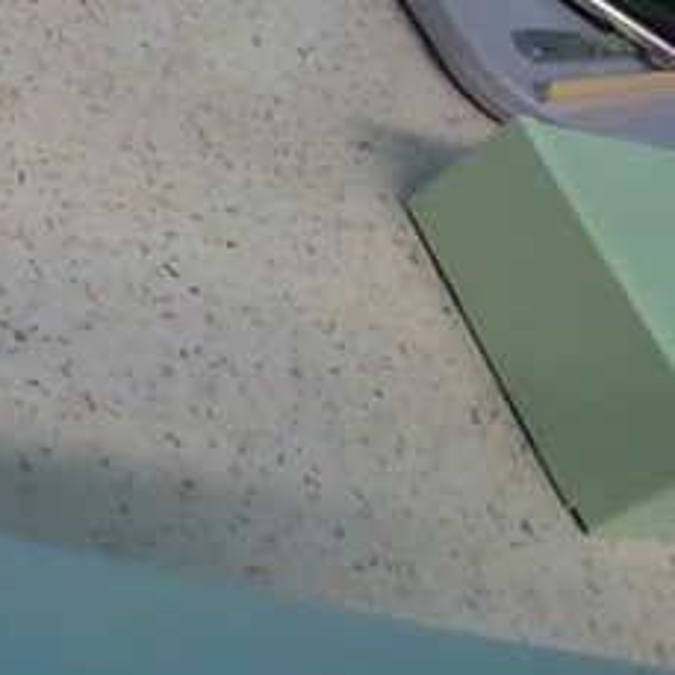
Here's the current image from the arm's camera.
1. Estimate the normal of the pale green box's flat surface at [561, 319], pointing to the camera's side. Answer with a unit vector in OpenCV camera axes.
(-0.67, -0.04, -0.74)
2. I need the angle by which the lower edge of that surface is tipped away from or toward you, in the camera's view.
3° toward
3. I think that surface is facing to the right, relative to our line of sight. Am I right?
no
